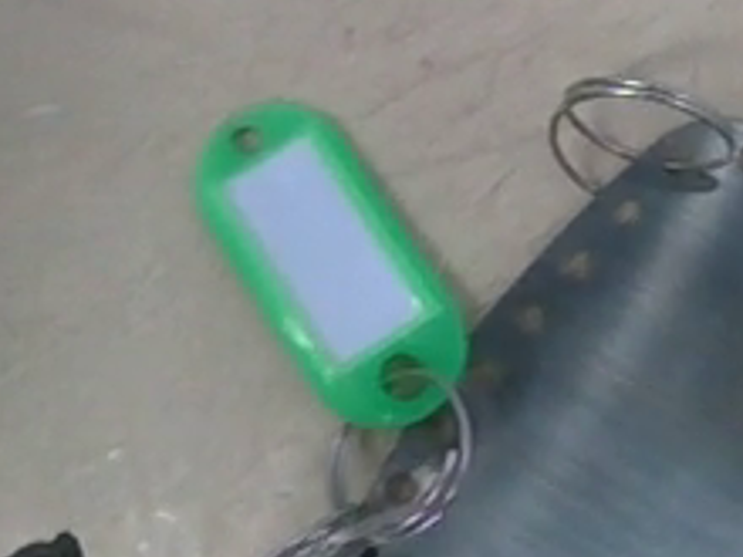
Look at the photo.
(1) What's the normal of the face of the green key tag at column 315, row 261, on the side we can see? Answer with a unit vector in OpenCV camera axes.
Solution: x=-0.17, y=-0.08, z=-0.98
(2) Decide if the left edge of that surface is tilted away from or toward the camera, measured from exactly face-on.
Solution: Away
